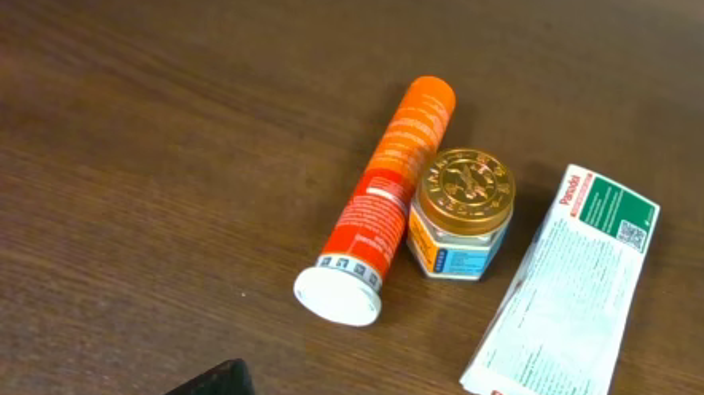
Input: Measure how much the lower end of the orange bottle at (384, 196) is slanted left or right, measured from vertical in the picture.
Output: left by 24 degrees
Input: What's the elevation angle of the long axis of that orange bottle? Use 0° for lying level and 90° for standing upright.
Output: 2 degrees
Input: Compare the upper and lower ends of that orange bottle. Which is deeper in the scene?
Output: upper
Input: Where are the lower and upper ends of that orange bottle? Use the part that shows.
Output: (329, 319) and (437, 78)
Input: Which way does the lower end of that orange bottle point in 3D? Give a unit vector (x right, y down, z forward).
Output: (-0.35, 0.72, -0.60)
